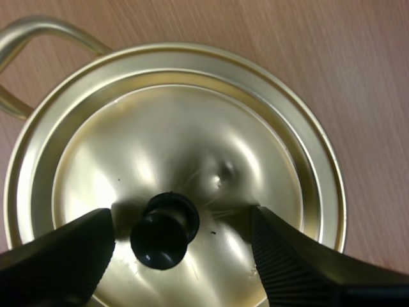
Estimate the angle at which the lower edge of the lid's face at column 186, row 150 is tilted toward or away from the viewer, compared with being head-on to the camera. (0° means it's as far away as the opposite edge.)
away by 7°
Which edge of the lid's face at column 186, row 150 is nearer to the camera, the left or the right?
right
